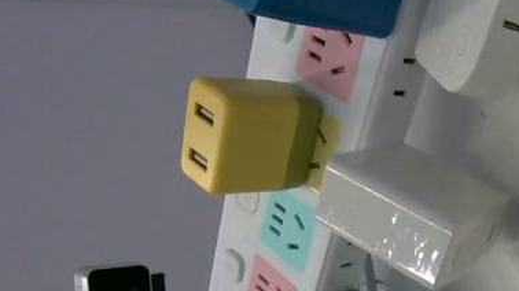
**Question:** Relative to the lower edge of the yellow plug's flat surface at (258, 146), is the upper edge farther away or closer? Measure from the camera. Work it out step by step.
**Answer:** Normal (right, down, forward): (0.48, 0.37, -0.80)
Result: Closer

